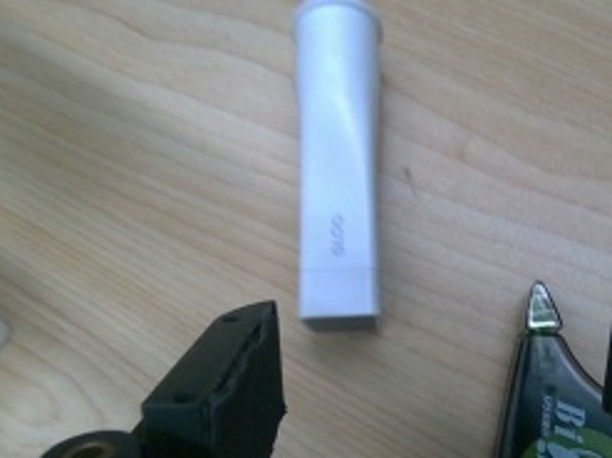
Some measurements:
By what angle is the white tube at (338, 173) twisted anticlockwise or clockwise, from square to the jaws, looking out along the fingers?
3° anticlockwise.
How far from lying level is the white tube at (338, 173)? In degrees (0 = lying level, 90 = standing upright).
1°.
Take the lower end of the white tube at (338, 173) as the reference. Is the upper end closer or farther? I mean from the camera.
Farther.
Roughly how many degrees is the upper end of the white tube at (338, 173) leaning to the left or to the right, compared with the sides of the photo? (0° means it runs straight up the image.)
1° left.
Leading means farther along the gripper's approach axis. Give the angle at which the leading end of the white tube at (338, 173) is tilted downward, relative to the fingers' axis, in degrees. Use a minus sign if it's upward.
-59
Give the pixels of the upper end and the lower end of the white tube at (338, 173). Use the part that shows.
(335, 0) and (341, 327)
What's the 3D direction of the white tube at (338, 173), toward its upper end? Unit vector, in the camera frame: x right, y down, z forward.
[0.01, -0.93, 0.37]
